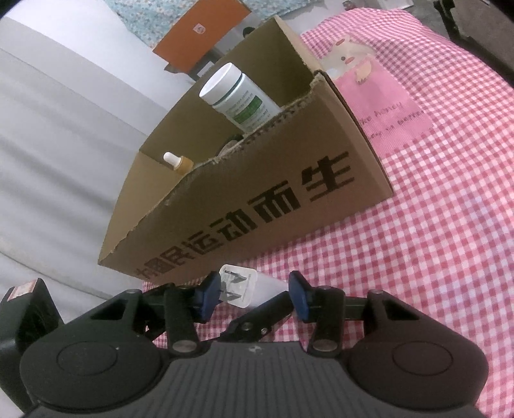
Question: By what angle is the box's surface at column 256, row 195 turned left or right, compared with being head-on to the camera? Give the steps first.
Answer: Normal (right, down, forward): (0.05, 0.82, -0.57)
Result: 4° right

